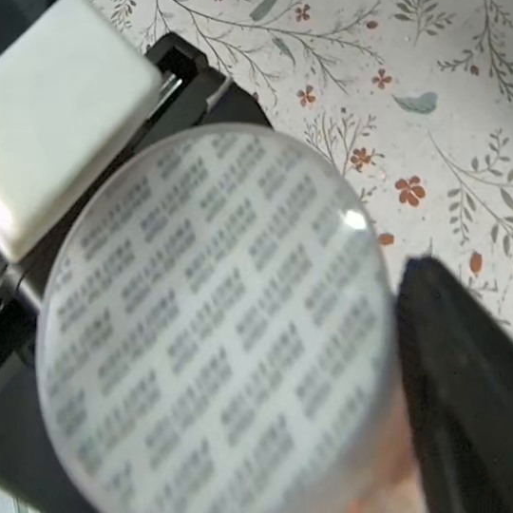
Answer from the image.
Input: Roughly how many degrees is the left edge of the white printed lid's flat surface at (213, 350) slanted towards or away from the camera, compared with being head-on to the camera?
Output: 4 degrees away
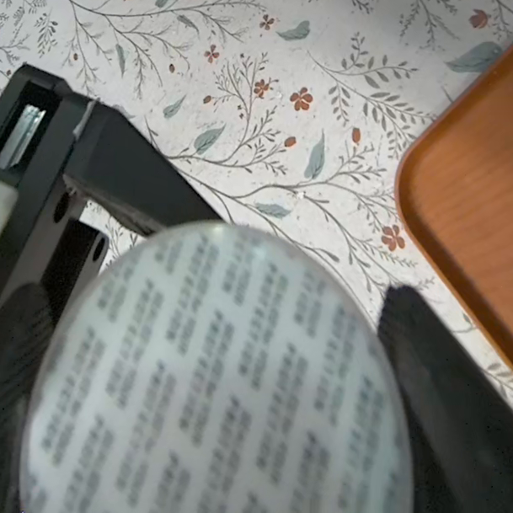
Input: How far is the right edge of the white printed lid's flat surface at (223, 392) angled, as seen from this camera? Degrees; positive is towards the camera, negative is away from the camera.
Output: -3
